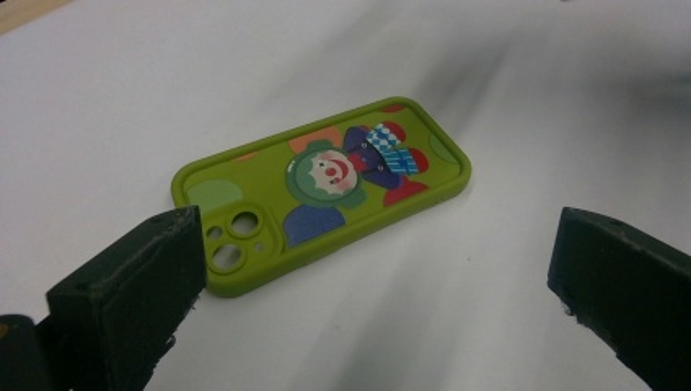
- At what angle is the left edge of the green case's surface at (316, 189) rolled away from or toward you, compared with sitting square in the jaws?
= Toward by 3 degrees.
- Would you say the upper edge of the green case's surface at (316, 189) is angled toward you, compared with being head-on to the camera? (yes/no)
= No.
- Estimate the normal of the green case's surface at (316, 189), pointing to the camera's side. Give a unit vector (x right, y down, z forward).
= [0.05, -0.58, -0.81]
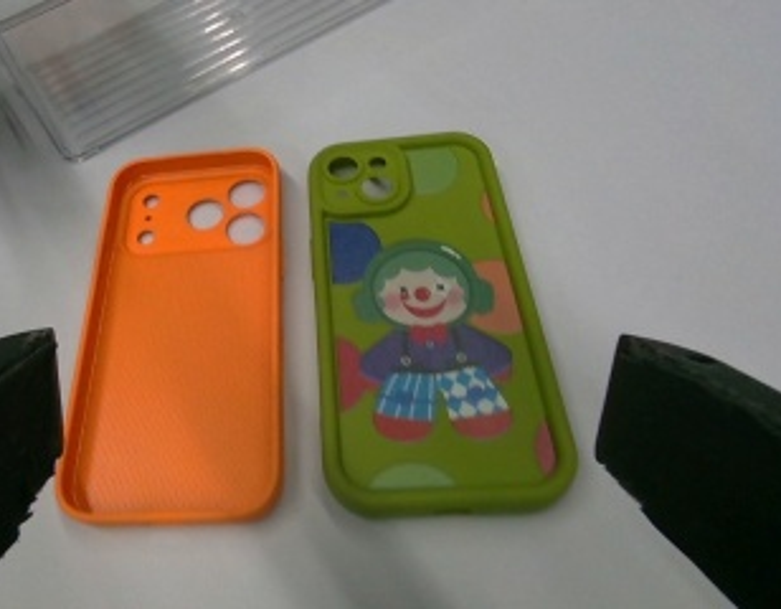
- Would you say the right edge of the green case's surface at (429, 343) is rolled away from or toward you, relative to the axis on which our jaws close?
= Toward.
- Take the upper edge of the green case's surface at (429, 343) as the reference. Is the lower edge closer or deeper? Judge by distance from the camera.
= Closer.
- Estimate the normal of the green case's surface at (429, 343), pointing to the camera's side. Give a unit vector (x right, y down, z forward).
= [0.04, -0.50, -0.86]
